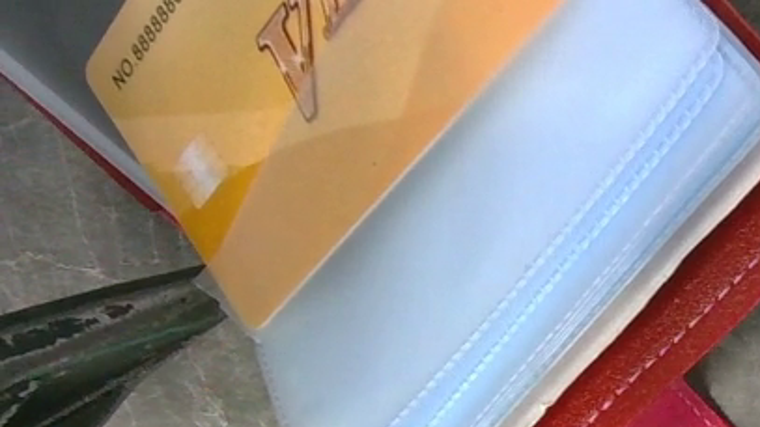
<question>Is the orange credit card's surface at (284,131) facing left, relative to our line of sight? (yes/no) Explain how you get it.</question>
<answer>Normal (right, down, forward): [-0.70, -0.02, -0.71]
Result: yes</answer>
